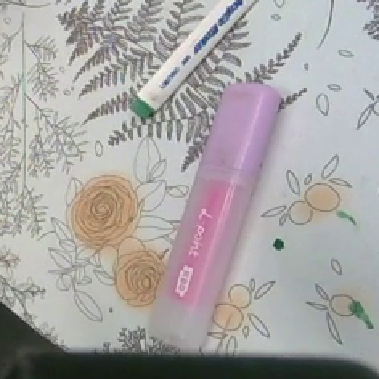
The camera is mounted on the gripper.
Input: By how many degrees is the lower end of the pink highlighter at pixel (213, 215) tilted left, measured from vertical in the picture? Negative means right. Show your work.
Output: Ends: lower (172, 345); upper (254, 83)
Result: 17
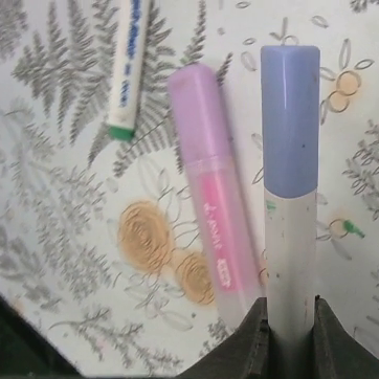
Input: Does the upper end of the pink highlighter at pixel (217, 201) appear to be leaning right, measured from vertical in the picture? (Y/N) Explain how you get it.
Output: Ends: upper (185, 65); lower (246, 326)
Result: N
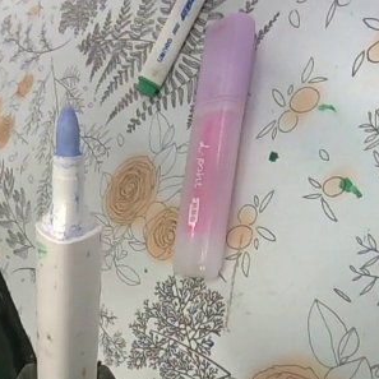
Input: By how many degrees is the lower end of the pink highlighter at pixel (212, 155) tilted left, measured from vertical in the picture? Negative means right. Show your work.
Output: Ends: lower (194, 278); upper (233, 14)
Result: 8
